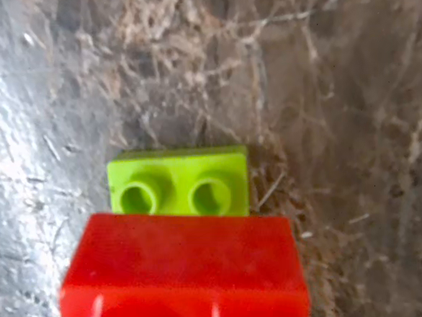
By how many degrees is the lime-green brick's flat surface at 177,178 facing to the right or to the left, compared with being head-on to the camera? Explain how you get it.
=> Normal (right, down, forward): (-0.11, 0.12, -0.99)
Result: To the left by 10 deg
